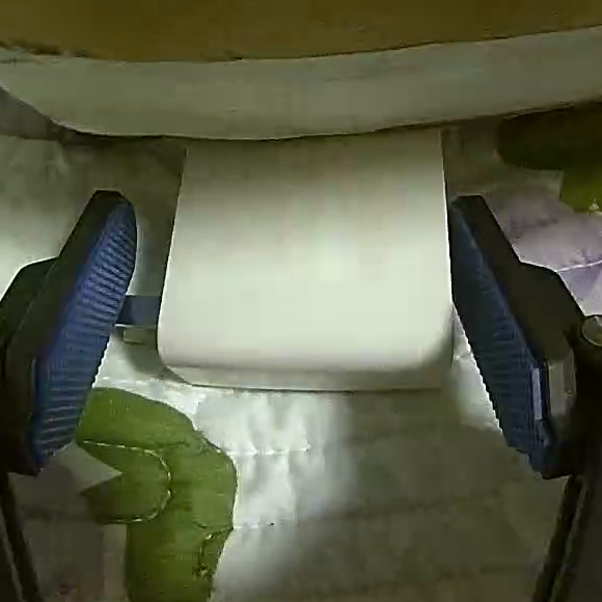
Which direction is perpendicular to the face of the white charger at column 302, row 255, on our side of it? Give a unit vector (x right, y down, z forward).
(0.00, -0.23, -0.97)

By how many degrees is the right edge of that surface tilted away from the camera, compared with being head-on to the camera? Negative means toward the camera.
0

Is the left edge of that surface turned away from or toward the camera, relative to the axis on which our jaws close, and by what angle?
2 degrees away from the camera

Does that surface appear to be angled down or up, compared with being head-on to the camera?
up

